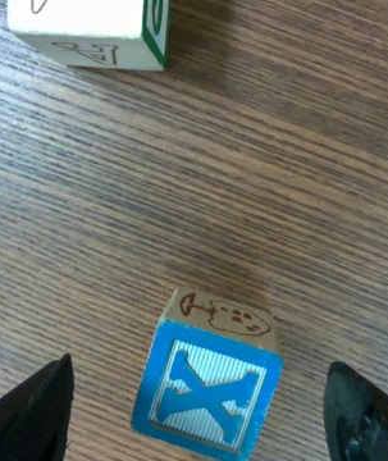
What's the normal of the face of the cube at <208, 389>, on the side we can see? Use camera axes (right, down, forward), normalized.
(-0.08, 0.11, -0.99)
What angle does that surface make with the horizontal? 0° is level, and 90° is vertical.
1°
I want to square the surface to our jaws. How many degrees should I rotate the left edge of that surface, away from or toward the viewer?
turn it toward the viewer by 4°
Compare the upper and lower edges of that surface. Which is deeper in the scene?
lower
